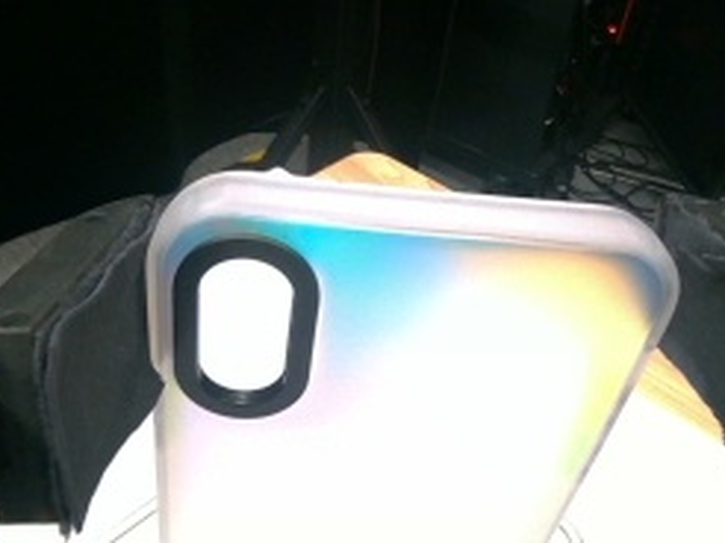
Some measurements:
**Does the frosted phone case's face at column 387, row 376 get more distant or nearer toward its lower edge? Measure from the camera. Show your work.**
Normal (right, down, forward): x=0.07, y=0.55, z=-0.83
Result: More distant.

